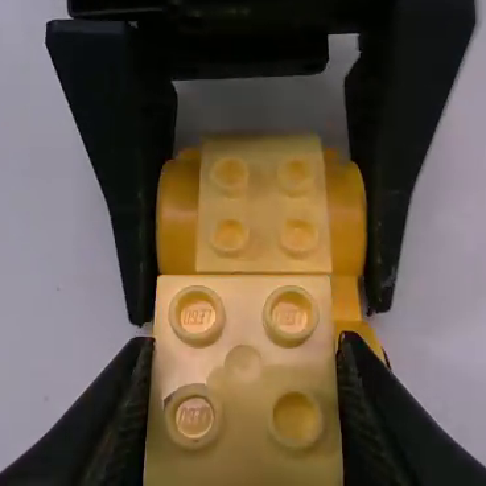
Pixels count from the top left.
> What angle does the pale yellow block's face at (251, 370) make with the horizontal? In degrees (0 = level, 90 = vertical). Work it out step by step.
Normal (right, down, forward): [0.02, -0.38, -0.93]
Up: [-0.01, -0.40, -0.92]
Result: 2 deg
